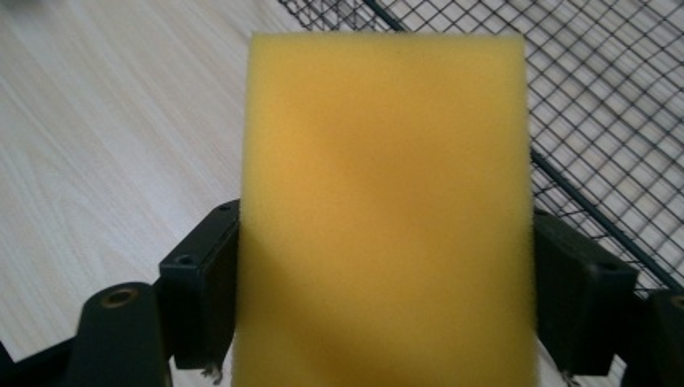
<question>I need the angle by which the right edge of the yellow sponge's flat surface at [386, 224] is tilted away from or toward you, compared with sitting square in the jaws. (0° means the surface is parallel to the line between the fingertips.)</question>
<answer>1 deg toward me</answer>
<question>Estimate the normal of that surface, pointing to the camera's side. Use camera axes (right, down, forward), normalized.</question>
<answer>x=0.00, y=-0.09, z=-1.00</answer>
